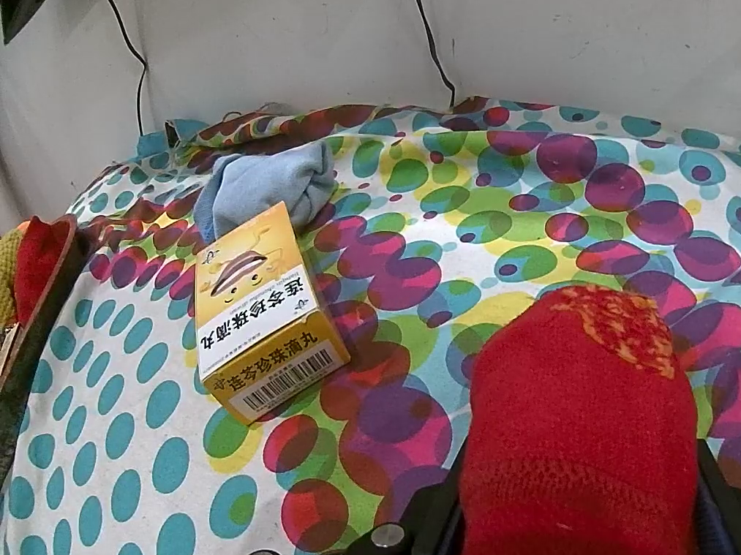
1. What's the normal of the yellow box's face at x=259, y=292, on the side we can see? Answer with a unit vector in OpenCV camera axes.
(-0.33, -0.71, -0.62)
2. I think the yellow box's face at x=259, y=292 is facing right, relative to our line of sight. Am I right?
No
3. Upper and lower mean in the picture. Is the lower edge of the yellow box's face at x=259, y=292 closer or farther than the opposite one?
Closer
